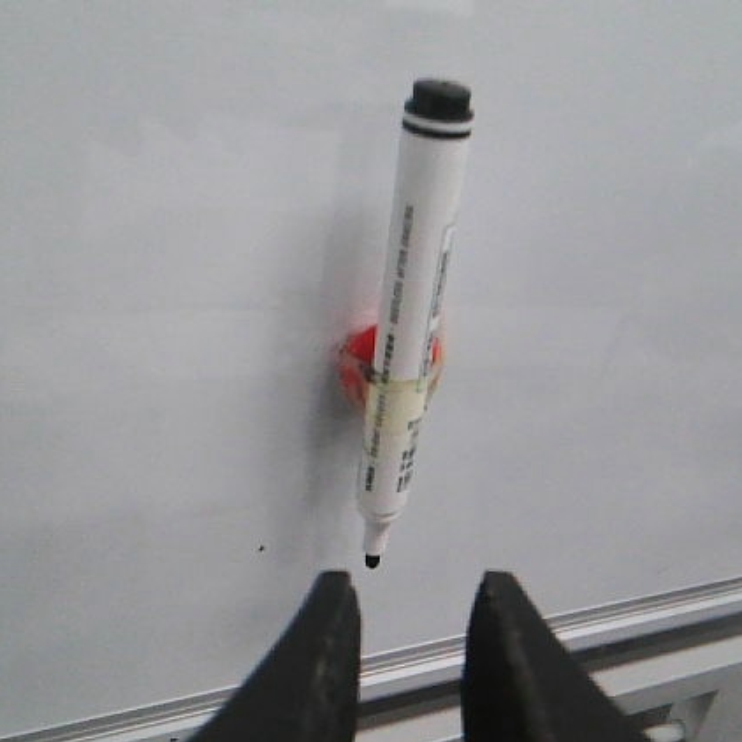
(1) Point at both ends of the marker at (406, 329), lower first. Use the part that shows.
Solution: (371, 567) and (444, 80)
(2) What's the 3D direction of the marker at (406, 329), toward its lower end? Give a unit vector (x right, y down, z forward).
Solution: x=-0.11, y=0.86, z=0.50
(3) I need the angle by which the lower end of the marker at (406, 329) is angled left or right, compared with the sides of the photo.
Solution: Left by 9°.
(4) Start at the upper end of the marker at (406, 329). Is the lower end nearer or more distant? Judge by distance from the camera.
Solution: More distant.
